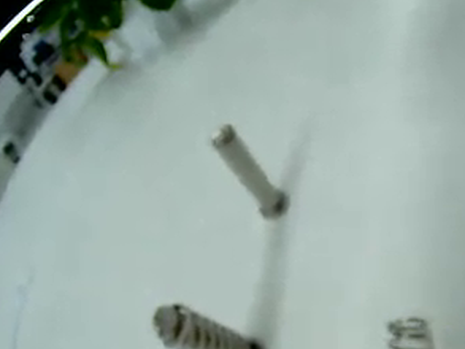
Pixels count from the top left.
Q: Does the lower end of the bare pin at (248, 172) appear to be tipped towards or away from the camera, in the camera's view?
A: away
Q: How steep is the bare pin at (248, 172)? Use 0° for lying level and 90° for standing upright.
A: 89°
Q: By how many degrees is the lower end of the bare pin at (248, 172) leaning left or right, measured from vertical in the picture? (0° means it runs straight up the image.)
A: right by 38°
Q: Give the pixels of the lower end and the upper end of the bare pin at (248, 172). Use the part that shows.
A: (281, 213) and (217, 130)
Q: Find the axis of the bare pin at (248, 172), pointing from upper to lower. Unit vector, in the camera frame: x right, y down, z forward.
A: [0.52, 0.60, 0.62]
